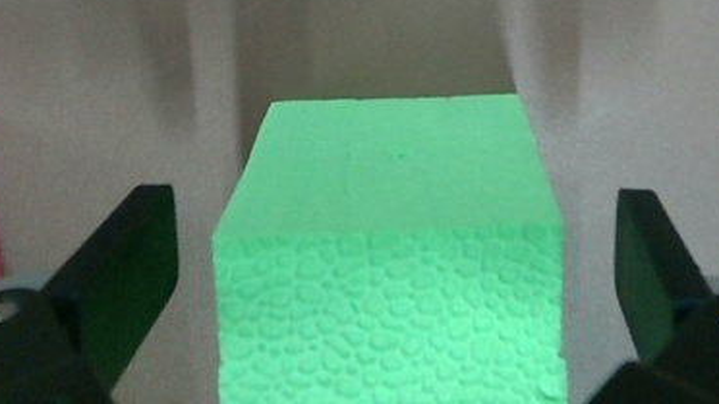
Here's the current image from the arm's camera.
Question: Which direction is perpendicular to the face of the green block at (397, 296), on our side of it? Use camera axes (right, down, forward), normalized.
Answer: (-0.03, 0.41, -0.91)

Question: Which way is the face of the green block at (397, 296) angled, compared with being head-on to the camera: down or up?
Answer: Down

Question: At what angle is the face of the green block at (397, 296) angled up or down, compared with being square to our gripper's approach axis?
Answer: Down by 1°

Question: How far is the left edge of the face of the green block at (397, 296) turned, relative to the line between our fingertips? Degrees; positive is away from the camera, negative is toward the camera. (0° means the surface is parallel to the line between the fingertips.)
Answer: -4

